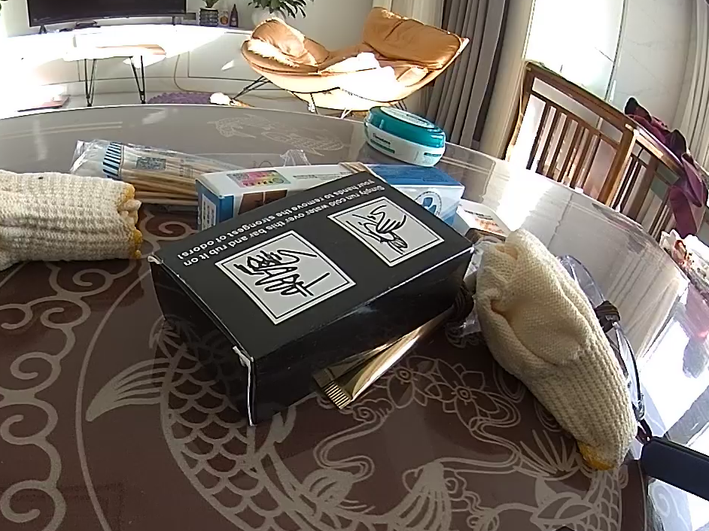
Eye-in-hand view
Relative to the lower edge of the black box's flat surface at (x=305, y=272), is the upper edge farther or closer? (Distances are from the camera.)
farther
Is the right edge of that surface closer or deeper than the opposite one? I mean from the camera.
deeper
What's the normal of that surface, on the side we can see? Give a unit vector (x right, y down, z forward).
(0.18, -0.75, -0.64)
